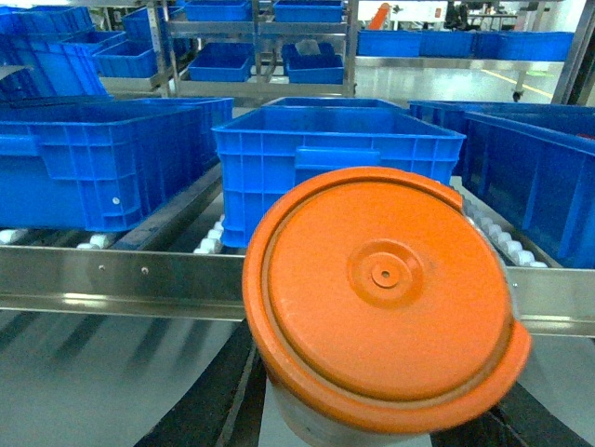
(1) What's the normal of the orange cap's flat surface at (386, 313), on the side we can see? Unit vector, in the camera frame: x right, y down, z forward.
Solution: [0.01, -0.26, -0.97]
